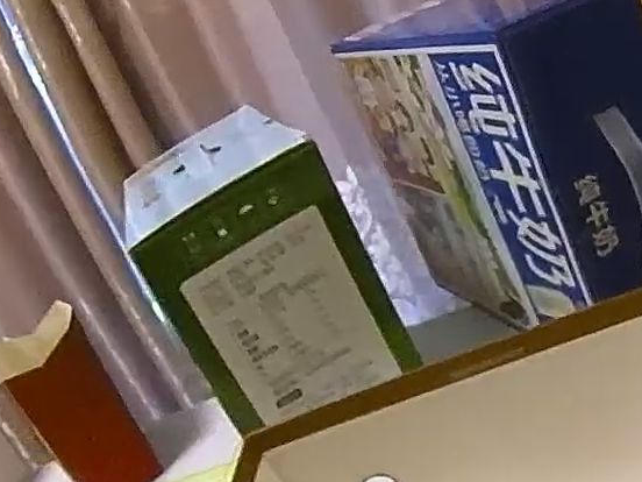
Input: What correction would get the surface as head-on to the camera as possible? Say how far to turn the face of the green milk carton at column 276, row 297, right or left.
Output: Turn it left by 10 degrees.
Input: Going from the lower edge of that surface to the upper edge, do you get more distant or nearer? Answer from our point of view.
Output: Nearer.
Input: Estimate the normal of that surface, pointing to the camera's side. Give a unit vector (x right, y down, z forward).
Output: [0.22, 0.22, -0.95]
